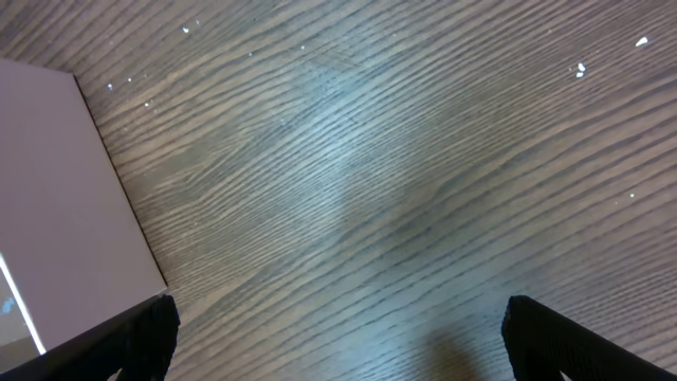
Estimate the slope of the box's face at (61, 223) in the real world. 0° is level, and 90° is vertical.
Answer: 88°
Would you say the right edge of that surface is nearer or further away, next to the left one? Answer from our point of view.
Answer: Further away
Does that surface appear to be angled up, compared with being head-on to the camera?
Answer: Yes
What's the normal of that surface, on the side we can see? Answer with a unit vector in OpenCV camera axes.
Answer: x=0.92, y=-0.37, z=-0.12
